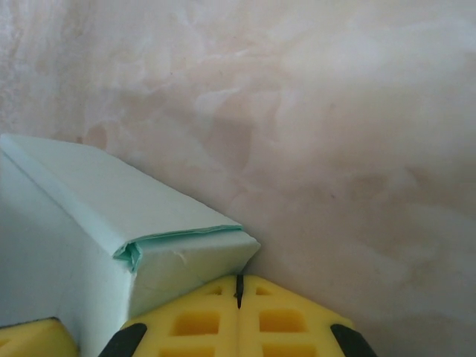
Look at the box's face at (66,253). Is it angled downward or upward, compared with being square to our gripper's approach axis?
up
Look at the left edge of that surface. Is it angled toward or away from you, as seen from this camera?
away
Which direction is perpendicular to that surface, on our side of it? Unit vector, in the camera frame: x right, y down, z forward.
x=-0.60, y=-0.02, z=-0.80
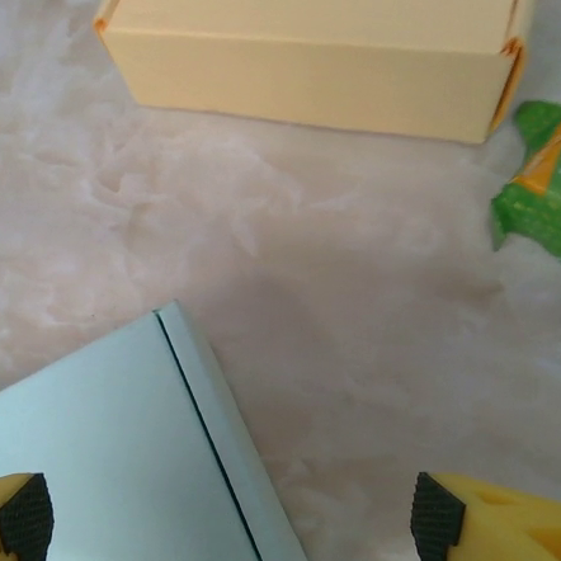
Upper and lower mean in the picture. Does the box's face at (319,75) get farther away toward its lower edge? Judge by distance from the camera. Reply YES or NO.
YES
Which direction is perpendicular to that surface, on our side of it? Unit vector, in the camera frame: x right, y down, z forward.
x=-0.29, y=0.89, z=-0.36
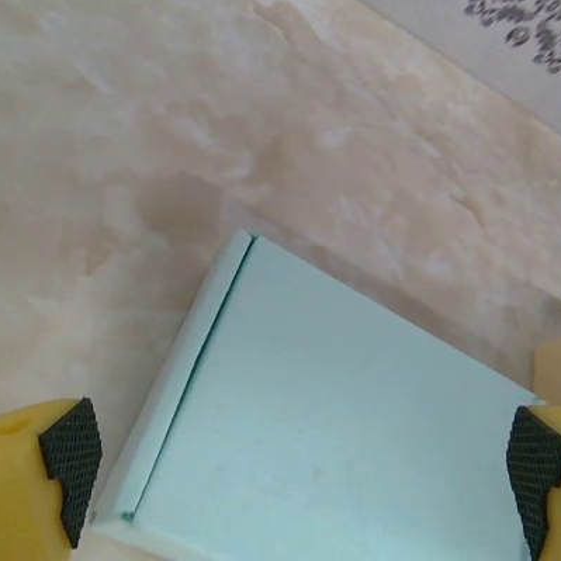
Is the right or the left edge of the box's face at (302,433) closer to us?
left
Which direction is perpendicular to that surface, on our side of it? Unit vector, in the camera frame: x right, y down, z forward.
x=0.42, y=-0.32, z=-0.85
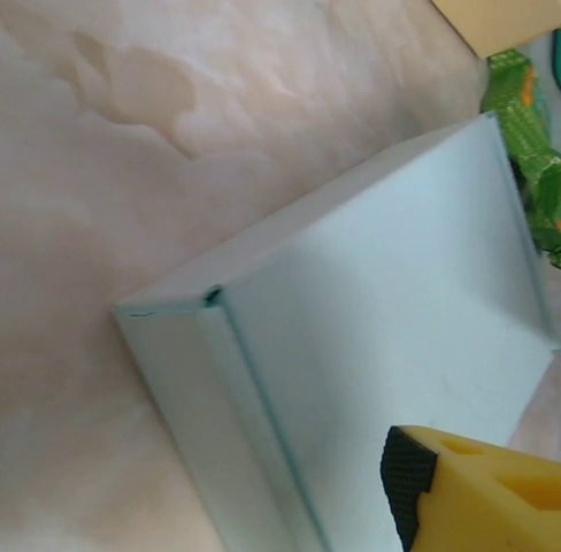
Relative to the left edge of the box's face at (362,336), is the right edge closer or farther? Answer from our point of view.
farther
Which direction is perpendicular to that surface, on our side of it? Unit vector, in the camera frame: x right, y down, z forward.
x=0.72, y=-0.07, z=-0.69
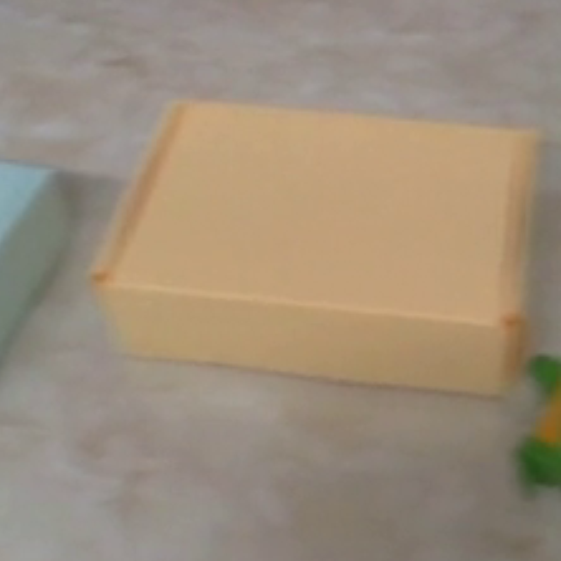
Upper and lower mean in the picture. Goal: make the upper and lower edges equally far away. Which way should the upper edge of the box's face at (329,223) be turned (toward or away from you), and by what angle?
turn it toward me by 43 deg
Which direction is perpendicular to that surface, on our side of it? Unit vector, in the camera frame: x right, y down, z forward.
x=-0.10, y=-0.64, z=-0.76
